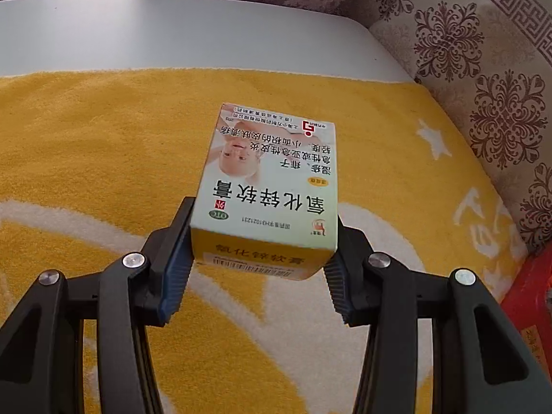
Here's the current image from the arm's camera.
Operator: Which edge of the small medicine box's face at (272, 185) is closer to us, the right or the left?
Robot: left
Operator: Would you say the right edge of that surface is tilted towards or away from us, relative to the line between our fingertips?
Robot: away
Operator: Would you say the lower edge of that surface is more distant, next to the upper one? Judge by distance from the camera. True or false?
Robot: false
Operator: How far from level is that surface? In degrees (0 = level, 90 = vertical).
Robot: 10 deg
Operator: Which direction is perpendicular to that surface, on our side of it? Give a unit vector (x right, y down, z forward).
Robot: (0.21, -0.37, -0.90)
